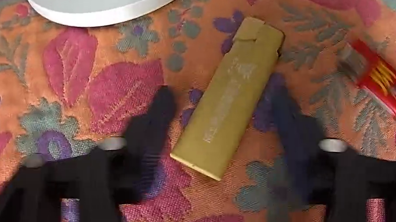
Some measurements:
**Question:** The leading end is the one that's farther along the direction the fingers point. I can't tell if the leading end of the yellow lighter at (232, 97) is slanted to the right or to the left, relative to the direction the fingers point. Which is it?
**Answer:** right

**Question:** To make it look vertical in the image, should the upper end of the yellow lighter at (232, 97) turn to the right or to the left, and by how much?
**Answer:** turn it left by 25 deg

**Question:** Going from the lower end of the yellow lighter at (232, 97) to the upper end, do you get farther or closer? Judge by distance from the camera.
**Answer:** farther

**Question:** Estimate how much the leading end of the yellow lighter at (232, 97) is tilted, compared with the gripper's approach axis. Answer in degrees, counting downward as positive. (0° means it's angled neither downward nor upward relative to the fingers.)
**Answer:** -40

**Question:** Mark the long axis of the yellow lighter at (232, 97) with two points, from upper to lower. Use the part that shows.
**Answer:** (265, 21) and (196, 171)

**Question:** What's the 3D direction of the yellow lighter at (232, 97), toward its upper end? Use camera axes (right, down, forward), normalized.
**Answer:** [0.44, -0.87, 0.23]

